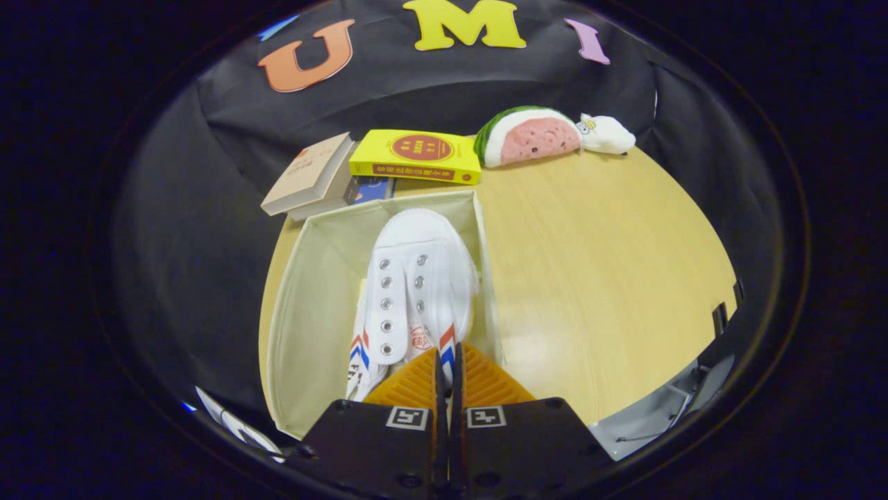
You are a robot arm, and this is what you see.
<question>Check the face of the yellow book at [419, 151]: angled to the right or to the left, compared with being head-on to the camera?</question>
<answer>Right</answer>
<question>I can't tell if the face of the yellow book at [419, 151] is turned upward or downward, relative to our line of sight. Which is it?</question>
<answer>Up</answer>
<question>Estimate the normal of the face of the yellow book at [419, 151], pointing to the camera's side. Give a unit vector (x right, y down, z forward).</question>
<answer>x=0.18, y=-0.47, z=-0.86</answer>
